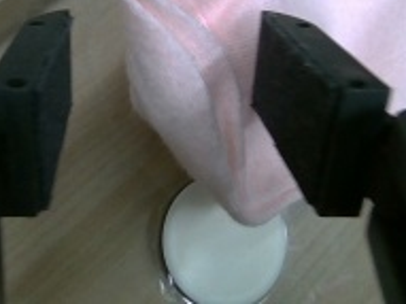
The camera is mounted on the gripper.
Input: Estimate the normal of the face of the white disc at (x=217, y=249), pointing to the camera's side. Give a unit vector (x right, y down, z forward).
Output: x=0.27, y=-0.02, z=-0.96
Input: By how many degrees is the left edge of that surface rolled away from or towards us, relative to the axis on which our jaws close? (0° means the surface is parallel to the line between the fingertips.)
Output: Towards us by 7°
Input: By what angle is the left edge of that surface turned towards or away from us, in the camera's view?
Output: Towards us by 17°
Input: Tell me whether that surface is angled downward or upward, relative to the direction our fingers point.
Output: Upward
